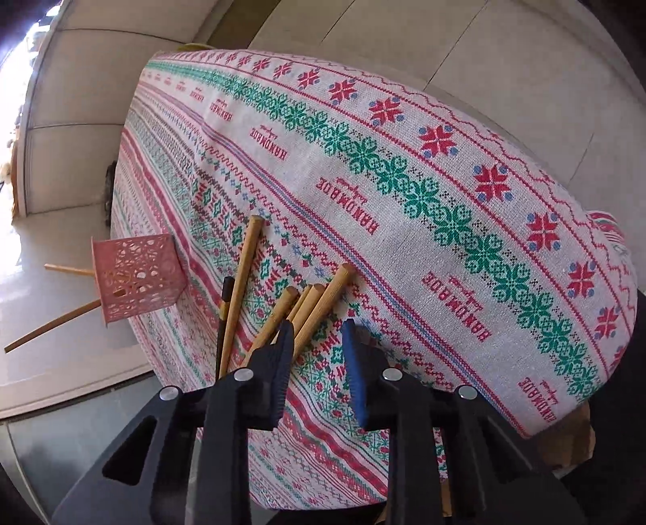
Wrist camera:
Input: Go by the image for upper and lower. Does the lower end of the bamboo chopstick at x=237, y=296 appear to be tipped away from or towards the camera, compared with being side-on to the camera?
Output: away from the camera
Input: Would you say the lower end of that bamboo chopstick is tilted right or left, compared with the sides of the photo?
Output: left
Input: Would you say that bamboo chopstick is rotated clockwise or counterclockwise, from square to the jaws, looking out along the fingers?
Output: clockwise
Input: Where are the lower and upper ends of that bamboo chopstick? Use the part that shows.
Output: x=222, y=378 and x=257, y=215
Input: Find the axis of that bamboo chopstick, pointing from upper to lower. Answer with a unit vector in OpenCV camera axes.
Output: (-0.35, 0.84, 0.40)
